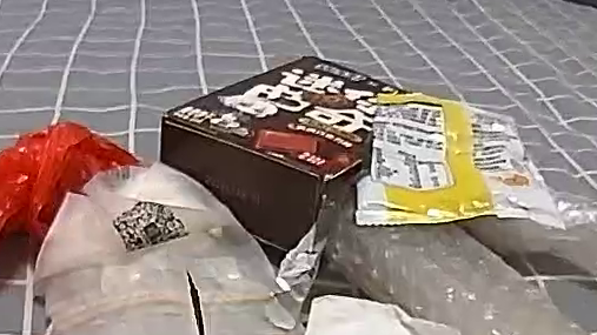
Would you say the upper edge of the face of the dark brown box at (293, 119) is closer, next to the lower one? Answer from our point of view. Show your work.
Normal (right, down, forward): (0.16, -0.89, -0.44)
Result: no

